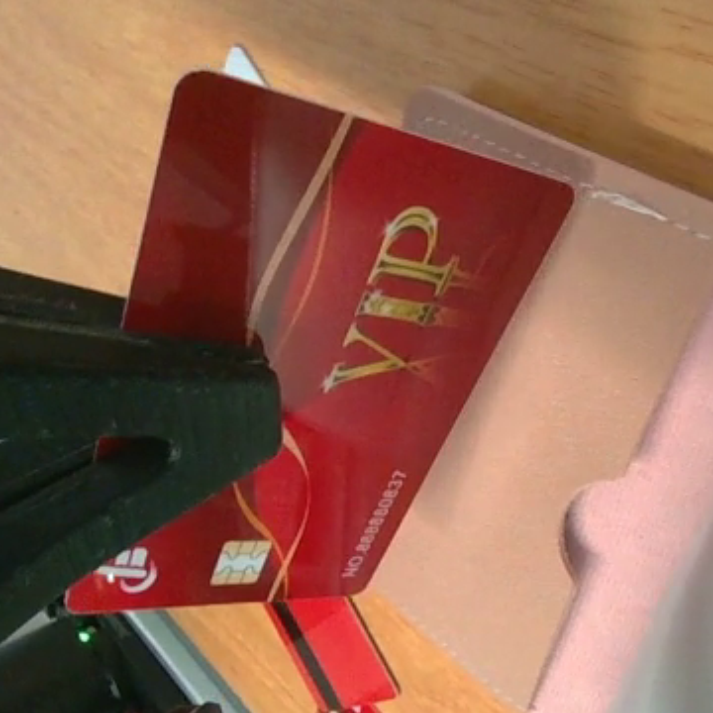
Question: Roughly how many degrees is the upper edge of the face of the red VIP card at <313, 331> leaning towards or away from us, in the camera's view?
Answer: towards by 34 degrees

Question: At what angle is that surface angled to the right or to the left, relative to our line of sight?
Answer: right by 25 degrees

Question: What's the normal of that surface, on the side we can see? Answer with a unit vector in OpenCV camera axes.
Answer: x=0.40, y=0.55, z=-0.73

